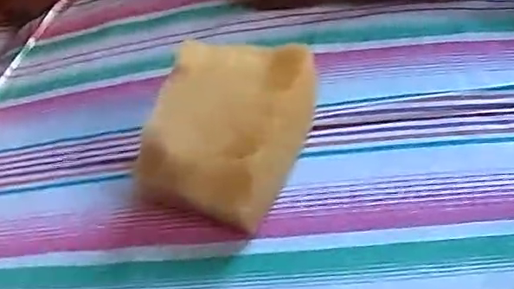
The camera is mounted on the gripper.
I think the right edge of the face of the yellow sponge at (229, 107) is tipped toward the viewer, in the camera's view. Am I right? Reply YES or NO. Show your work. Normal (right, down, forward): (-0.14, -0.53, -0.83)
Result: YES
